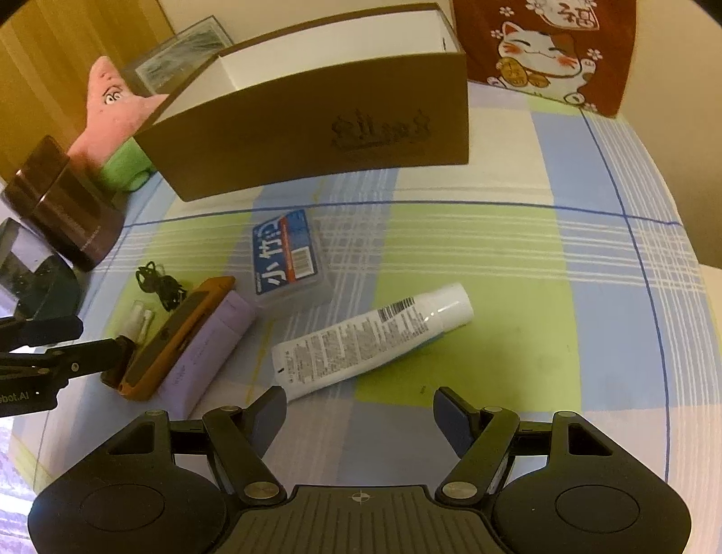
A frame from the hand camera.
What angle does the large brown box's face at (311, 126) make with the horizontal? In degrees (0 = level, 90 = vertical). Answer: 88 degrees
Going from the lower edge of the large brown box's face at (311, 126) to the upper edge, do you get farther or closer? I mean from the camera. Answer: Closer
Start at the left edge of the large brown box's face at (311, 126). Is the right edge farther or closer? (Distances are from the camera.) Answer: Closer
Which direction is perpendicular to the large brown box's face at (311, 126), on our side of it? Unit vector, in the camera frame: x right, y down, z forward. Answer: (-0.09, 0.85, -0.51)
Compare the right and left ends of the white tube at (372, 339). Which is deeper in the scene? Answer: Left
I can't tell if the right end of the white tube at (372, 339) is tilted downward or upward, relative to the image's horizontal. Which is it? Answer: Up
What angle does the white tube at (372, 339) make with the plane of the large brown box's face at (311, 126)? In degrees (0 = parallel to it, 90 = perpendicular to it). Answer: 18 degrees
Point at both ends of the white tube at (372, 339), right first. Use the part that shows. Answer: (469, 299) and (274, 376)
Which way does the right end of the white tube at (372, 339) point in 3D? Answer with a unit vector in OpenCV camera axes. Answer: (0.88, -0.40, -0.24)
